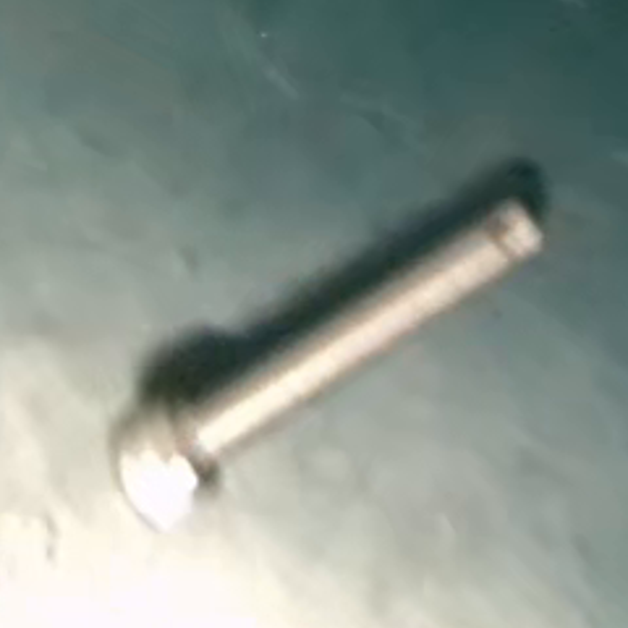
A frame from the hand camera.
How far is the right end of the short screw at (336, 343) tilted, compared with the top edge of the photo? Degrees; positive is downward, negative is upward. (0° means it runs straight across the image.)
-32
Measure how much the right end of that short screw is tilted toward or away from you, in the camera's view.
18° toward me
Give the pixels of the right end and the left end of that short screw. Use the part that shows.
(539, 216) and (118, 480)
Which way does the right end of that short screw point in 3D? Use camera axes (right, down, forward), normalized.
x=0.83, y=-0.46, z=-0.32
